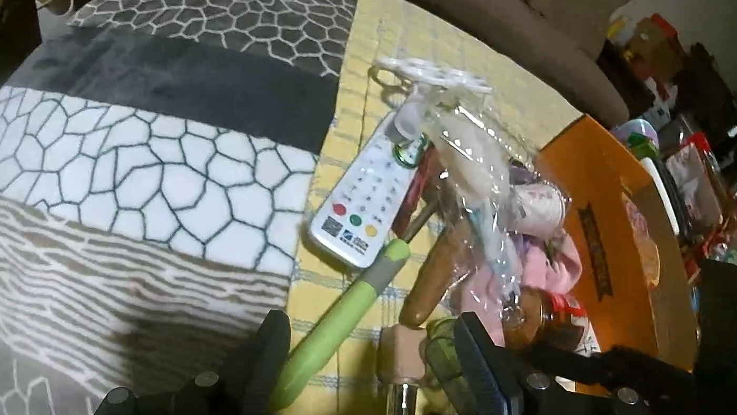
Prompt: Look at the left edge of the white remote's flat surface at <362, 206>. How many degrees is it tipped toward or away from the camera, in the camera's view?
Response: toward the camera by 28 deg

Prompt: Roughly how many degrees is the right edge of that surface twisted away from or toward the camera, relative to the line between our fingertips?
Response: away from the camera by 25 deg

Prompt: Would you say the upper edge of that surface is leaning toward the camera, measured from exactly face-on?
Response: no

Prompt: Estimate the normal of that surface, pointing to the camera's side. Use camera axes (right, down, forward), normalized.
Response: x=0.42, y=-0.48, z=-0.76

